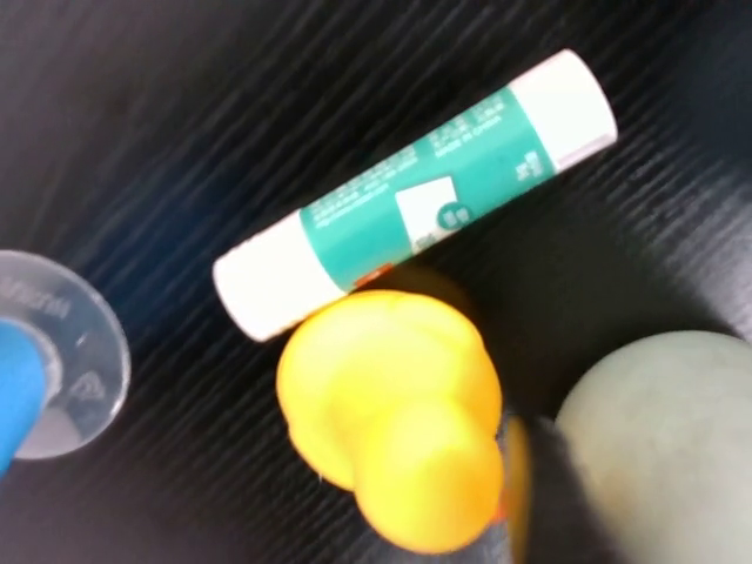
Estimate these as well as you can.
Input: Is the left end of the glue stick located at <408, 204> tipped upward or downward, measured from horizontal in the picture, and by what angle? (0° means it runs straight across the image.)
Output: downward by 32°
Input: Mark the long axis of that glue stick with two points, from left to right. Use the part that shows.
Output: <229, 313> and <599, 86>
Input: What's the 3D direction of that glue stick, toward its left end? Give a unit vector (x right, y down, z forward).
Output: x=-0.85, y=0.51, z=0.16
